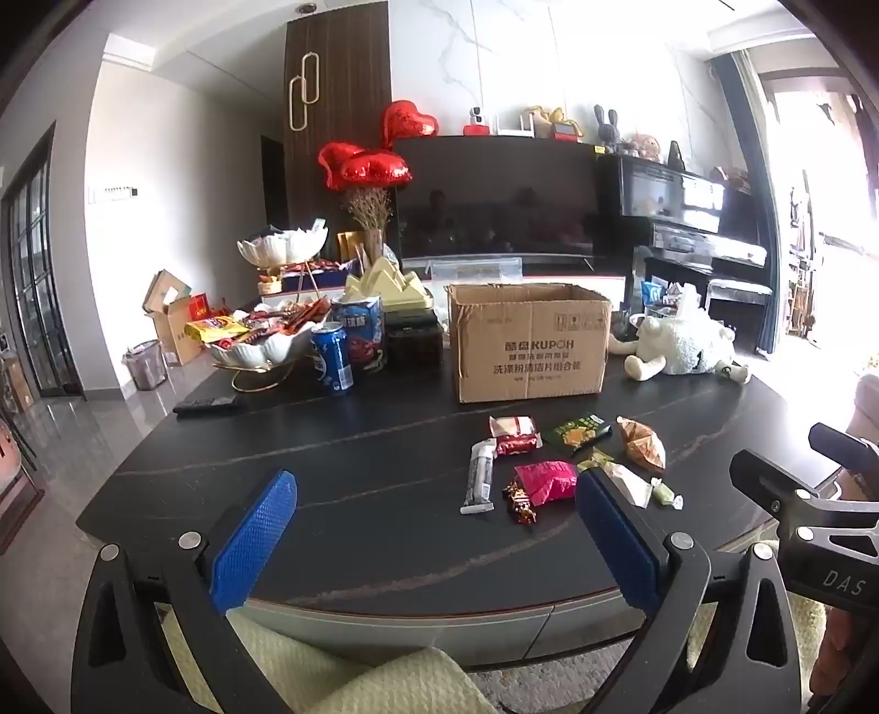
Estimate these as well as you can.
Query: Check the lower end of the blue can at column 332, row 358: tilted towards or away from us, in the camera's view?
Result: away
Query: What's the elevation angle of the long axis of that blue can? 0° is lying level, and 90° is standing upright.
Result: 86°
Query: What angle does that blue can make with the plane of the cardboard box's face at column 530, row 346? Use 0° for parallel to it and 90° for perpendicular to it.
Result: 3°
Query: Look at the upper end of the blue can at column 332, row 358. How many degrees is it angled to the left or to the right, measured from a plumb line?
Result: 1° left
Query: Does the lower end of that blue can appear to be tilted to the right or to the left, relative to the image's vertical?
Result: right
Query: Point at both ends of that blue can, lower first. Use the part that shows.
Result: column 339, row 394 and column 325, row 322
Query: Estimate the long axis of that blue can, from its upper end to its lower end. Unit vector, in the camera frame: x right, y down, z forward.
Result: x=0.09, y=0.94, z=0.34
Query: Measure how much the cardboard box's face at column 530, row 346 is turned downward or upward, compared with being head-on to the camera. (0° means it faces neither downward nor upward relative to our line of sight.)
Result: 22° down
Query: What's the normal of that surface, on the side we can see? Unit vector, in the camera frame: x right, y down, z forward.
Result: x=0.02, y=0.38, z=-0.92
